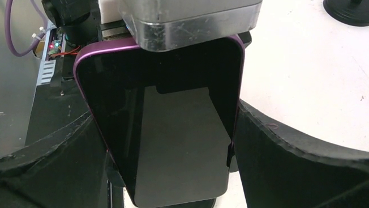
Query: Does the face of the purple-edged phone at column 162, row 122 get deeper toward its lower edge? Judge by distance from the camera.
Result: Yes.
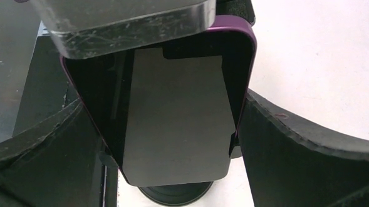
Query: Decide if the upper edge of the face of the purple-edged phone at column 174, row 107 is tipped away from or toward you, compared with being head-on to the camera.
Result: Toward me.
